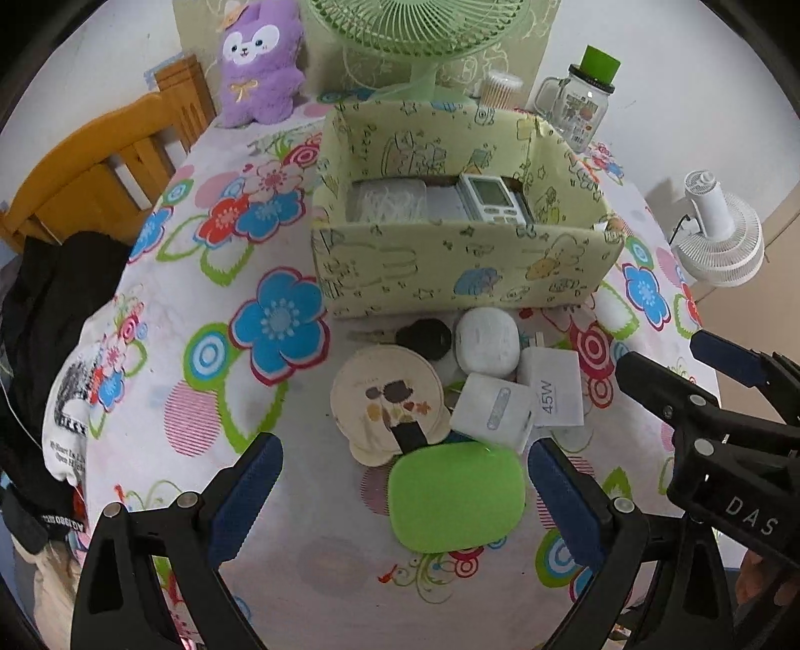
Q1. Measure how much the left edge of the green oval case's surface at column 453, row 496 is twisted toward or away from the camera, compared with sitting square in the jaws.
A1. 2° toward

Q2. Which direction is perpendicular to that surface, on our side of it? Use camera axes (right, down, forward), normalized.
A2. (0.05, -0.38, -0.92)

